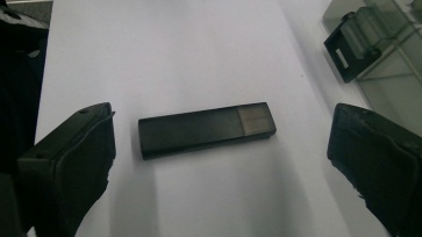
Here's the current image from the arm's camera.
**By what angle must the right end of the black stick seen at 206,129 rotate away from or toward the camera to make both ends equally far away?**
turn it toward the camera by 10°

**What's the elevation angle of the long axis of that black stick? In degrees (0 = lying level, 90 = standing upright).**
1°

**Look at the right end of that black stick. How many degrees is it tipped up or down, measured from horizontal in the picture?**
up by 10°

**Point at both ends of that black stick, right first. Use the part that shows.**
273,117 and 139,140

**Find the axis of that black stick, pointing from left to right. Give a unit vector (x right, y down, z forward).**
(0.97, -0.16, 0.18)

